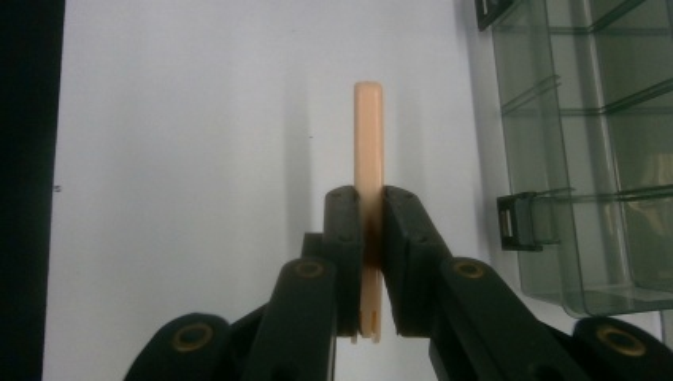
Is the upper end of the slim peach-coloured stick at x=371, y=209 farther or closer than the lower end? closer
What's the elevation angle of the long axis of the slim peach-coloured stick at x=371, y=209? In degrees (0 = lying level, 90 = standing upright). 11 deg
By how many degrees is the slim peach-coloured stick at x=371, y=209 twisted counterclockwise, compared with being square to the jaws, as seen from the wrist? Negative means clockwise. 3
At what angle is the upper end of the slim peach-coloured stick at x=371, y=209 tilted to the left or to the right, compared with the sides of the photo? 2 deg left
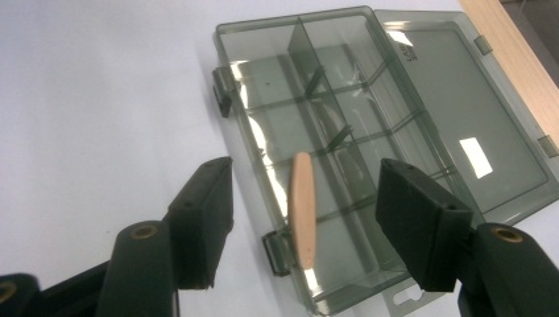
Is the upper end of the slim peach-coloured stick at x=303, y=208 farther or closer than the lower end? farther
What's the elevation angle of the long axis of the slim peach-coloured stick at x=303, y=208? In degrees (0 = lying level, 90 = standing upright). 9 deg
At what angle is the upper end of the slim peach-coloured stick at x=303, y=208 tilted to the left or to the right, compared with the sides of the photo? 3 deg left
